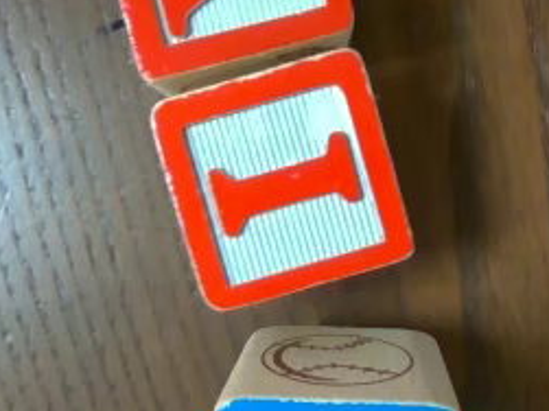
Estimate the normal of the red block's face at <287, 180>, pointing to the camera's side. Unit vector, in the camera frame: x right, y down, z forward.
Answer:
x=-0.05, y=0.00, z=-1.00
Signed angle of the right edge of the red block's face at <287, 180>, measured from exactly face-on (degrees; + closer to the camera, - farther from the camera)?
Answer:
2
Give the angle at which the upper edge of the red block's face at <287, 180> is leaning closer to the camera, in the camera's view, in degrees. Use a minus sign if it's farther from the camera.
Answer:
-2
